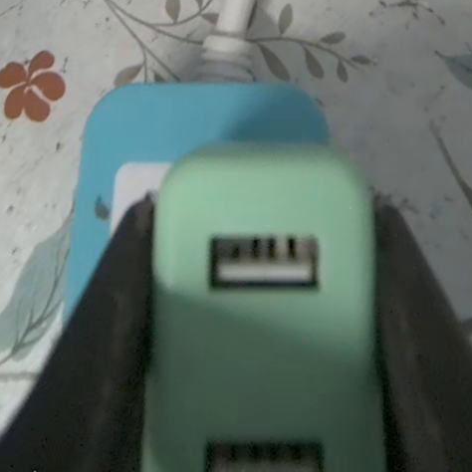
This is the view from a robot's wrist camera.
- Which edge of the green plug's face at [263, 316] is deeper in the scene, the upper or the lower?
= Lower
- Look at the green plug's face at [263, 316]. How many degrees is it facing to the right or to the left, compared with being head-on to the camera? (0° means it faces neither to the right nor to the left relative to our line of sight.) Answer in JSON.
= {"direction": "left", "degrees": 1}
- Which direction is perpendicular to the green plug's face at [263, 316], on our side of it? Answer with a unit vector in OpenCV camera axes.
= [-0.06, 0.19, -0.98]
